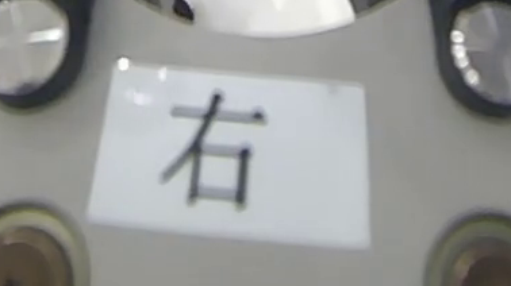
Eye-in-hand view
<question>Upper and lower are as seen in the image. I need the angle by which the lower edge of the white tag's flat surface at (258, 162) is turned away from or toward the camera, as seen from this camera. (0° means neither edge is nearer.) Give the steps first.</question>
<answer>Normal (right, down, forward): x=0.03, y=-0.30, z=-0.95
Result: Toward by 17 degrees</answer>
